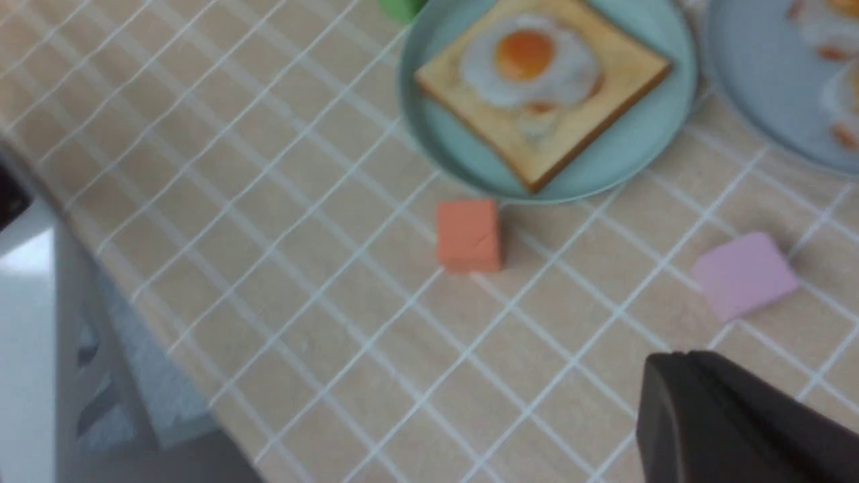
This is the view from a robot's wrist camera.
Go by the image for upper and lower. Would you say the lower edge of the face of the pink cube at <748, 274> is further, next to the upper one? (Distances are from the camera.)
No.
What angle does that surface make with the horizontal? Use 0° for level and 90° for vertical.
1°.
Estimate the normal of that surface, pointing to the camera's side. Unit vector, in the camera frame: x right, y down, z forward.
[-0.22, -0.32, -0.92]
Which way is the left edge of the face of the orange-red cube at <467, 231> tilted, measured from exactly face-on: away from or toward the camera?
Away.
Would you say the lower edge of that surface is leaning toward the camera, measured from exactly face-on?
Yes.
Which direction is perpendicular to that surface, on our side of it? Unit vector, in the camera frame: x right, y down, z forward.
[-0.19, -0.31, -0.93]
